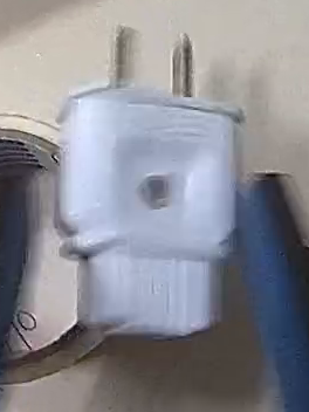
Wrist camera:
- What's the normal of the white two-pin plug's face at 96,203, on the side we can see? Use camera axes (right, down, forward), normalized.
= x=0.12, y=0.07, z=-0.99
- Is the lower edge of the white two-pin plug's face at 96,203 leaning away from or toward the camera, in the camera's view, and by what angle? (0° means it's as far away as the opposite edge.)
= 4 deg away
